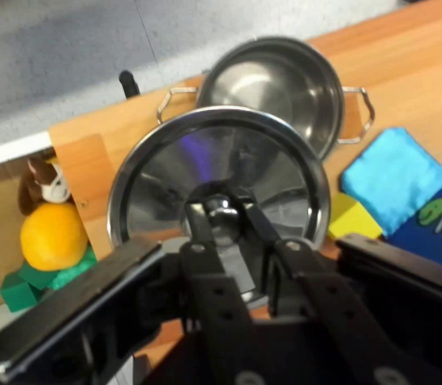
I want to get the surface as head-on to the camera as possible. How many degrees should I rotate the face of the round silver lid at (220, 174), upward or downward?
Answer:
Turn it upward by 15 degrees
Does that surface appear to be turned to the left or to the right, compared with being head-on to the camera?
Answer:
To the right
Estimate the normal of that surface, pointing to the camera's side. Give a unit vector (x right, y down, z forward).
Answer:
(0.18, 0.30, -0.94)
